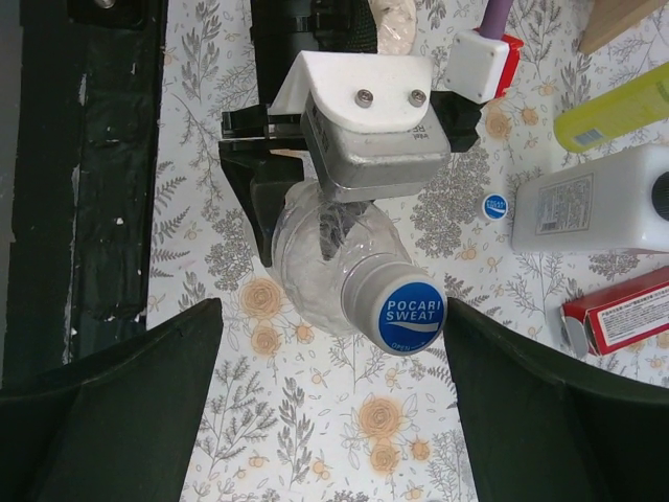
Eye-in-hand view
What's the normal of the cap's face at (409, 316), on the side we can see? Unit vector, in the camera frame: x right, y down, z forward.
[0.26, 0.14, -0.95]
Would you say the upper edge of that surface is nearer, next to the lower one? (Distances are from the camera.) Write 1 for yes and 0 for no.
1
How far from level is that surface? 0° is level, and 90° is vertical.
13 deg.
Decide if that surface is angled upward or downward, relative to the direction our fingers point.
Up.
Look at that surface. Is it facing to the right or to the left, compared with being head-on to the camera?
Right.
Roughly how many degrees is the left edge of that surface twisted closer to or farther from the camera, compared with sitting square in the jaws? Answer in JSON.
{"direction": "closer", "degrees": 16}
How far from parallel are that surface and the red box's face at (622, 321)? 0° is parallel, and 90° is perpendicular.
14 deg.
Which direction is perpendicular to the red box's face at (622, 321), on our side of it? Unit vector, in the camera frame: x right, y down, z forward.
[0.10, -0.03, -0.99]
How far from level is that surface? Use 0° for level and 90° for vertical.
1 deg.
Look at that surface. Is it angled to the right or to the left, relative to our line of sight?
Right.
